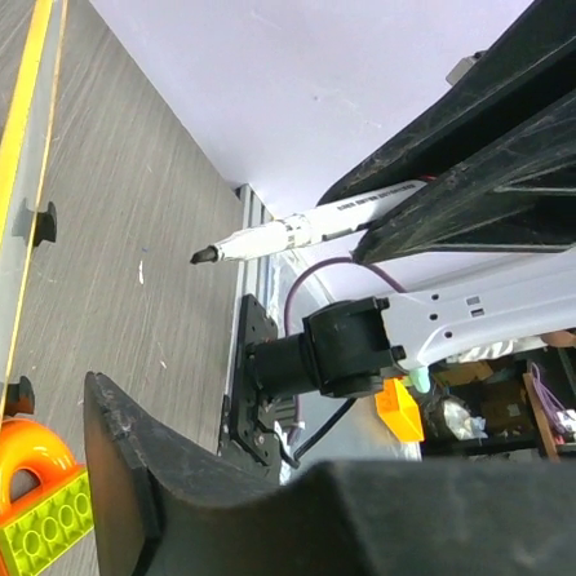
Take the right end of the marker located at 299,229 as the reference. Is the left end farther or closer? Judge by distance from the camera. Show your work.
Ends: left 191,263; right 427,189
Axis, right to left (right, down, forward): x=-0.71, y=0.27, z=-0.65
Result: Closer.

